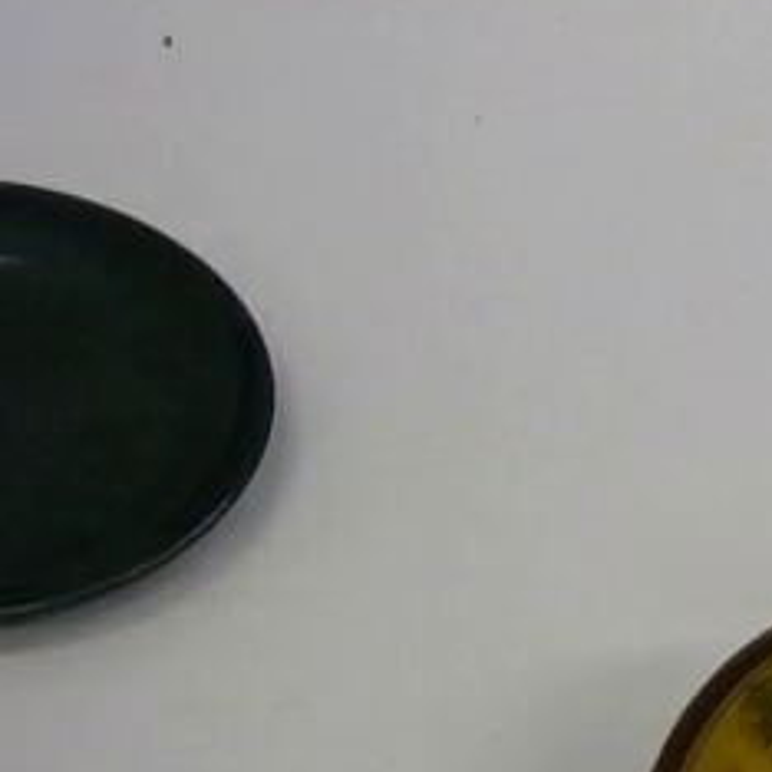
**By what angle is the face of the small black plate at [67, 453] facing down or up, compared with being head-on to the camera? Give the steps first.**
Normal (right, down, forward): x=-0.11, y=-0.62, z=-0.78
Result: up by 36°

